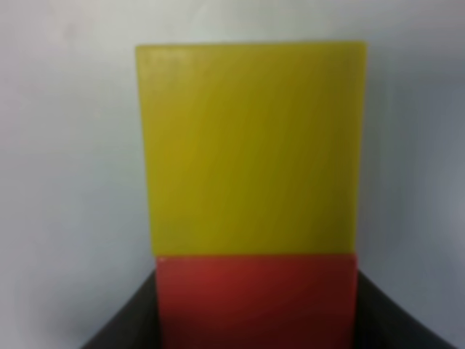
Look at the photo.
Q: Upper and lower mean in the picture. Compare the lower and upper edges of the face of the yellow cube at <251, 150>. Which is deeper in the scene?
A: lower
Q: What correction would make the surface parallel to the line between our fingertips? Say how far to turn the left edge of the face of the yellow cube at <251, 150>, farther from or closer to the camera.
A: turn it closer to the camera by 2°
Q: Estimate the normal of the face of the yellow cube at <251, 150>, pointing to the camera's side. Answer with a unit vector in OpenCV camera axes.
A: [-0.01, 0.27, -0.96]
